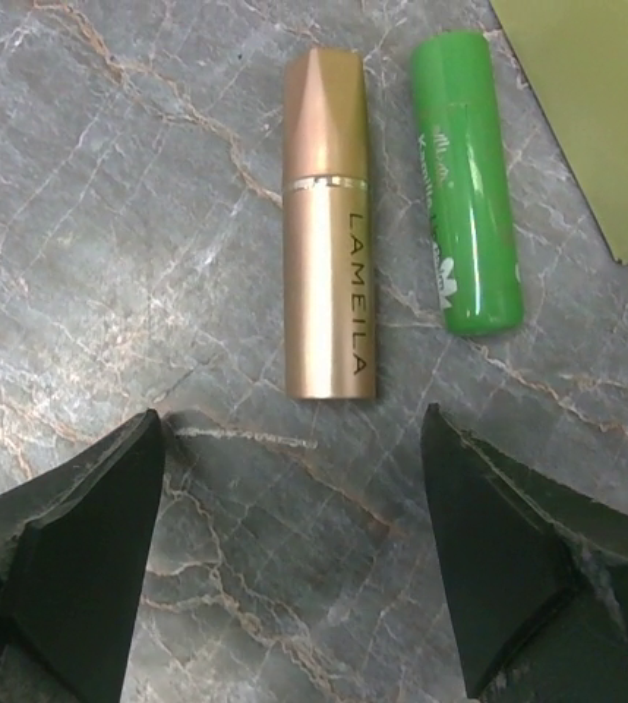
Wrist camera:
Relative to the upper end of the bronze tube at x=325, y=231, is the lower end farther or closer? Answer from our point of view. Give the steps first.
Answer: Ends: lower x=334, y=399; upper x=315, y=47
Axis, upper to lower (right, down, forward): (0.05, 1.00, -0.07)
Result: Closer.
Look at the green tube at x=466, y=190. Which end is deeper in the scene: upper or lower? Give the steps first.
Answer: Ends: lower x=484, y=335; upper x=446, y=31
Axis, upper to lower (right, down, forward): (0.10, 0.99, -0.07)
Result: The upper end.
